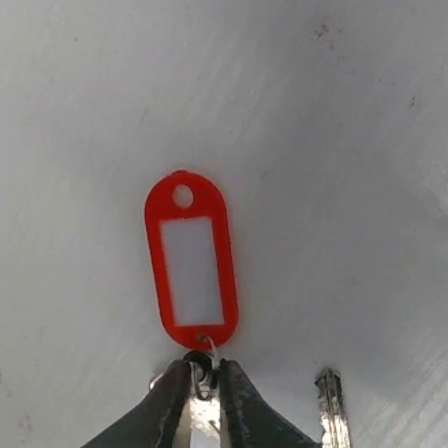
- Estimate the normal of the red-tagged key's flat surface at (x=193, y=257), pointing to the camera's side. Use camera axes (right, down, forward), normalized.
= (-0.25, 0.19, -0.95)
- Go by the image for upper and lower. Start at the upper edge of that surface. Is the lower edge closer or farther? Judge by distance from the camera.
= farther
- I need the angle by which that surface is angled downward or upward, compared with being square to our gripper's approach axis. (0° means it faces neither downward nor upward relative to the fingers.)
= upward by 30°
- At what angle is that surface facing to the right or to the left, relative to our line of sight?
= to the left by 18°
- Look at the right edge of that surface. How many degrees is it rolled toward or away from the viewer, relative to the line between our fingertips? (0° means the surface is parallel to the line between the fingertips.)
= toward the viewer by 15°
